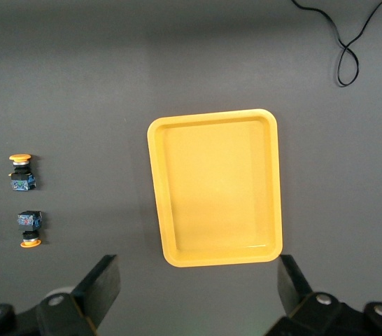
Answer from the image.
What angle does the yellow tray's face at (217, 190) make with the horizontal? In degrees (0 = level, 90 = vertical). 0°
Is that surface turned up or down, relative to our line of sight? Down
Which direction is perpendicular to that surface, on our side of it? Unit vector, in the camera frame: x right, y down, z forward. (-0.12, 0.19, -0.97)
